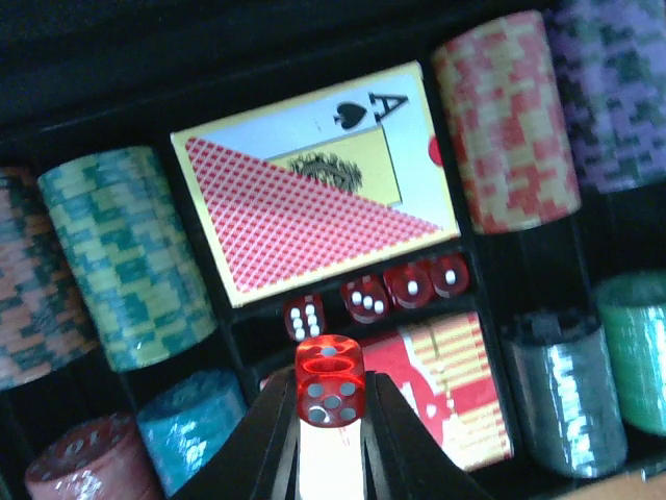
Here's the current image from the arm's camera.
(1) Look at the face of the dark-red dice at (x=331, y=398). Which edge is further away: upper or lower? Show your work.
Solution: Normal (right, down, forward): (0.04, 0.12, -0.99)
Result: the lower edge
